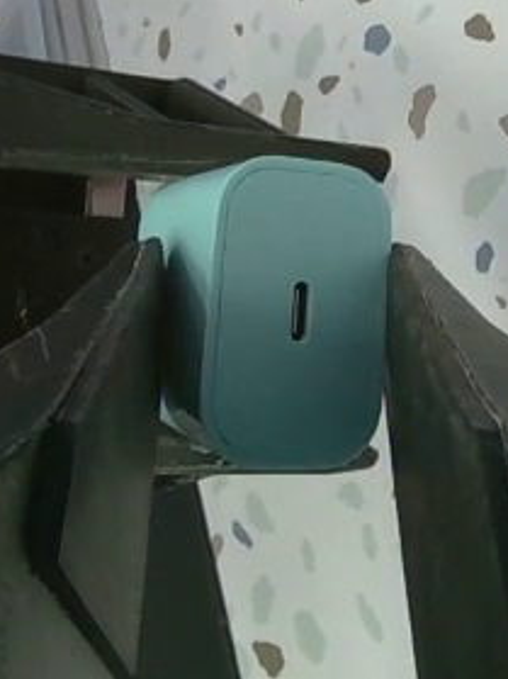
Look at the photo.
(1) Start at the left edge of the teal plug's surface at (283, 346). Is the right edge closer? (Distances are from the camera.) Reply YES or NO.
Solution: NO
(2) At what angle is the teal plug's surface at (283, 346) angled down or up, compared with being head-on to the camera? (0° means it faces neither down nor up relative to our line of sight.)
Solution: 4 degrees down
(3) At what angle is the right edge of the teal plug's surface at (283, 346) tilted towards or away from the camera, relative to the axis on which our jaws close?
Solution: 19 degrees away
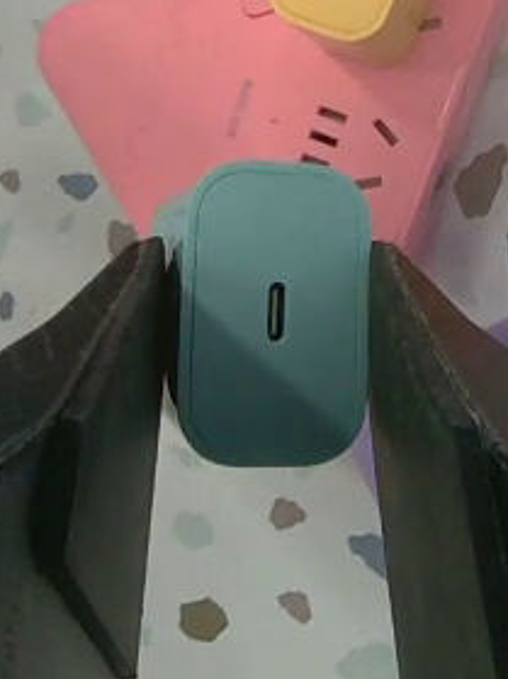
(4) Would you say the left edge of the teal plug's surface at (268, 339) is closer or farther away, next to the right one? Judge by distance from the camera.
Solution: Closer
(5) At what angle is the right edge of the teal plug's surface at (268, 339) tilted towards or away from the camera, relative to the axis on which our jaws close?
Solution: 10 degrees away
